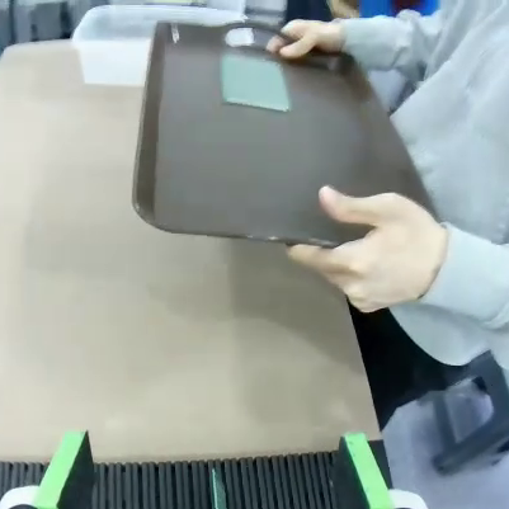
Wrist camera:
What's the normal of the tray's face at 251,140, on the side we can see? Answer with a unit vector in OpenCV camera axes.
(0.23, -0.62, -0.75)
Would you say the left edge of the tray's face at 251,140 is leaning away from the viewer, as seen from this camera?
no
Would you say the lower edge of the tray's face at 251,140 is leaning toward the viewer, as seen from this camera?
yes
